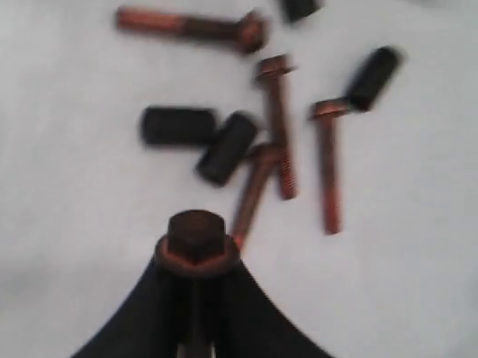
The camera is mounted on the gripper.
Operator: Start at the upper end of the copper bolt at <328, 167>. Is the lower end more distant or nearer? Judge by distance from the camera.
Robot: more distant
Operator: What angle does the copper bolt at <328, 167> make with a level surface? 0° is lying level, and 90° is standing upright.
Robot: 4 deg
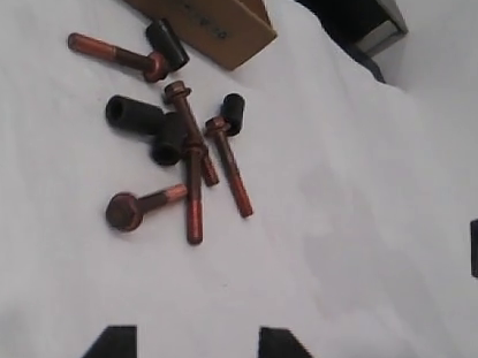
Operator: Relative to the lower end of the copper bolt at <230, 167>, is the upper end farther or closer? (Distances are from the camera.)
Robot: farther
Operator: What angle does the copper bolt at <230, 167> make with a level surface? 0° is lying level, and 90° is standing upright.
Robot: 5 deg
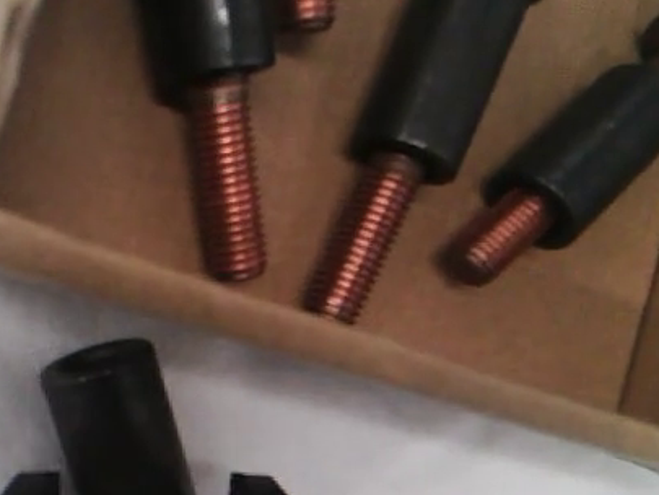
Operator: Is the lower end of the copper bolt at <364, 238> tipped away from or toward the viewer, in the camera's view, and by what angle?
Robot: 7 deg toward
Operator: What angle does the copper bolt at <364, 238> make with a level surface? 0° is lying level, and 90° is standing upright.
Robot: 7 deg
